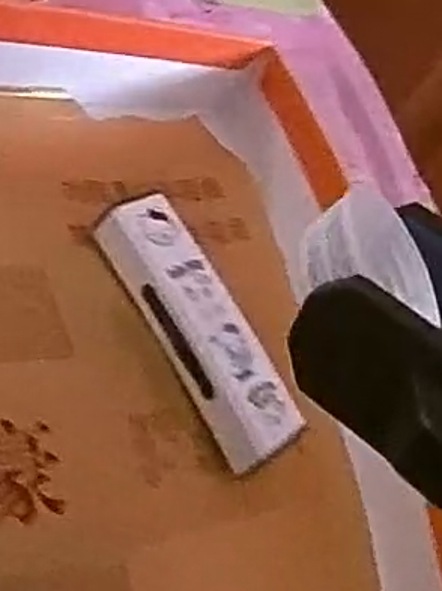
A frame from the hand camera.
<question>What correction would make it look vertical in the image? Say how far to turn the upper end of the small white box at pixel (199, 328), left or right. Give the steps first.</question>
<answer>Ends: upper (119, 203); lower (271, 457)
Result: Turn it 31 degrees right.</answer>
